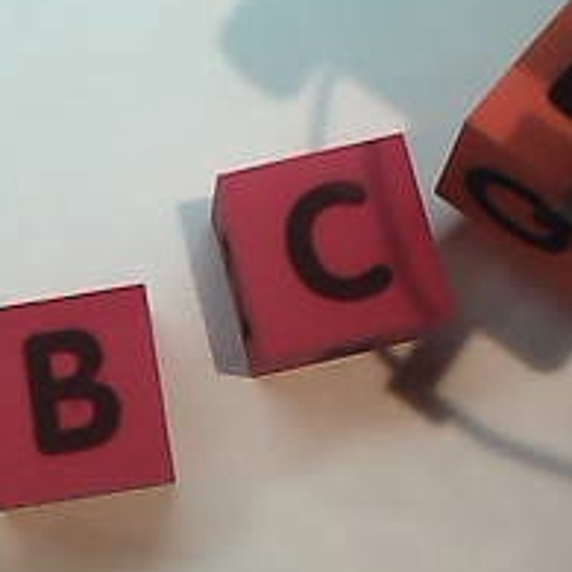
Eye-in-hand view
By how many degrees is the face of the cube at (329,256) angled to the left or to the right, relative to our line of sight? to the right by 6°
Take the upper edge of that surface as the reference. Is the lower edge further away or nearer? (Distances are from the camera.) nearer
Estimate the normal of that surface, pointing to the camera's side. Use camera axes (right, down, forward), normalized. (0.08, -0.16, -0.98)
